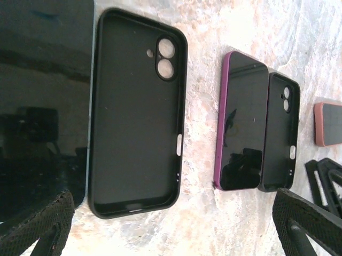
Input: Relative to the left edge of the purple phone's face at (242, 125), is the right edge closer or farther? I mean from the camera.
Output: farther
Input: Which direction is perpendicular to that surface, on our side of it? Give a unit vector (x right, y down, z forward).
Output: (0.54, 0.02, -0.84)
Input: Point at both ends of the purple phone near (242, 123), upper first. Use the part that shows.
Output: (248, 51) and (236, 192)
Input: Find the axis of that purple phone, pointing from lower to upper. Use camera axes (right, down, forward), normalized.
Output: (0.10, -0.99, 0.04)
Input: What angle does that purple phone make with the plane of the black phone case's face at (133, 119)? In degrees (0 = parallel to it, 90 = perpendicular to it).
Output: 2°
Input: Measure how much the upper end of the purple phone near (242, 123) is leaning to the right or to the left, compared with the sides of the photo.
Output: 5° to the right
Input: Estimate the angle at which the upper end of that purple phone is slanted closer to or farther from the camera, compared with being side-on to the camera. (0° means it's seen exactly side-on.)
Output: 6° farther from the camera
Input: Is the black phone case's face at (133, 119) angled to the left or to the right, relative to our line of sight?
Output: to the right
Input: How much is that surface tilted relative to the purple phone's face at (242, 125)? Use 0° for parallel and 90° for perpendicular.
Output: 3°
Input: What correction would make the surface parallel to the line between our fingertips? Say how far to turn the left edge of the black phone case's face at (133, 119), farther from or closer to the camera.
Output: turn it 35° farther from the camera
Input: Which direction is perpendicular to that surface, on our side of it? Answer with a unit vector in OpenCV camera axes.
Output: (0.57, -0.01, -0.82)
